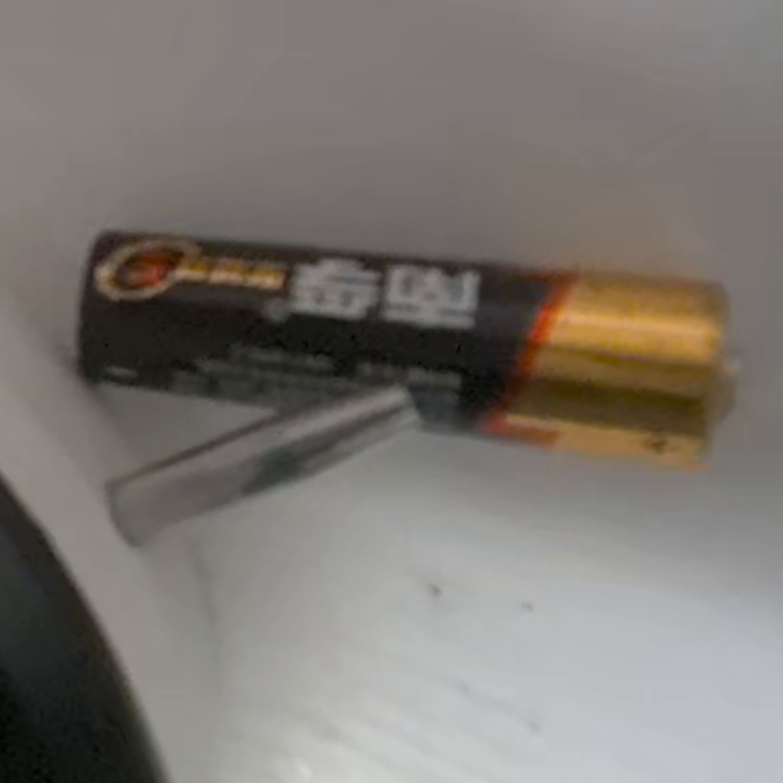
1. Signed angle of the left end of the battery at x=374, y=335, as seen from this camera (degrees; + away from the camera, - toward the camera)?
5
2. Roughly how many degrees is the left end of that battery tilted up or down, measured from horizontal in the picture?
8 degrees up
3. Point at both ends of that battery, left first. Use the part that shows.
x=79, y=296 and x=732, y=384
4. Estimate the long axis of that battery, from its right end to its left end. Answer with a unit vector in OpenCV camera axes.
[-0.99, -0.15, 0.07]
